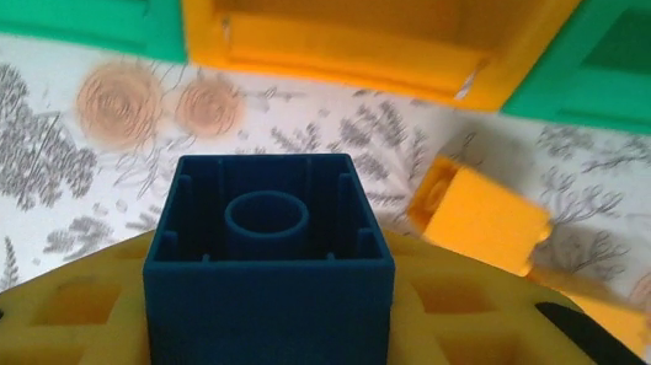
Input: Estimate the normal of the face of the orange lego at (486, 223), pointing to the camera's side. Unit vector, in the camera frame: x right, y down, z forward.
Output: x=0.07, y=0.19, z=-0.98
